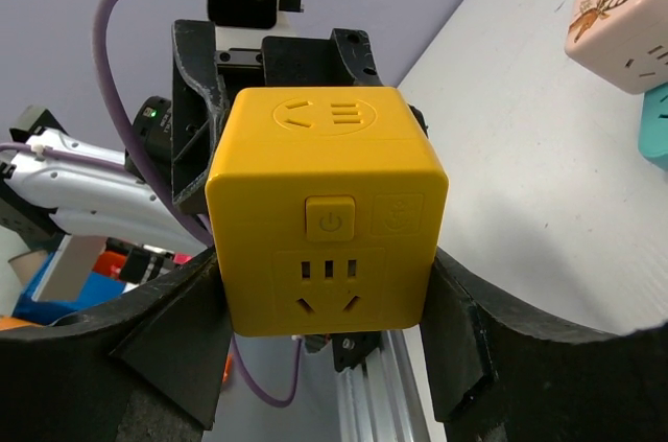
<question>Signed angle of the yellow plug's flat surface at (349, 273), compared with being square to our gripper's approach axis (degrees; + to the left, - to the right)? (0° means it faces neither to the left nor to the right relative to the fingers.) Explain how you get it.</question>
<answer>Normal (right, down, forward): x=0.08, y=0.57, z=-0.82
Fingers: x=0.02, y=-0.81, z=0.59
Result: -6</answer>
